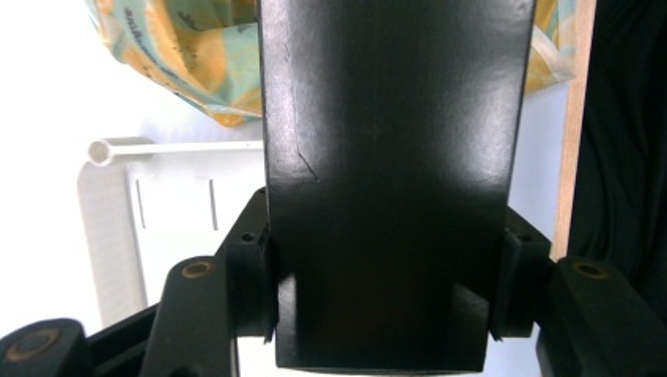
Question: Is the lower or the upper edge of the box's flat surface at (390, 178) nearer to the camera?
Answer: Upper.

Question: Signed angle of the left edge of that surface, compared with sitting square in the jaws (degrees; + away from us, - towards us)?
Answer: 3

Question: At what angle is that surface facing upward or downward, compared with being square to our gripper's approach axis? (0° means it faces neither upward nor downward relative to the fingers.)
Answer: 6 degrees up.

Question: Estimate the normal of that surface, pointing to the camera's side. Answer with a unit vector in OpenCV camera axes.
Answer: [-0.05, 0.21, -0.98]

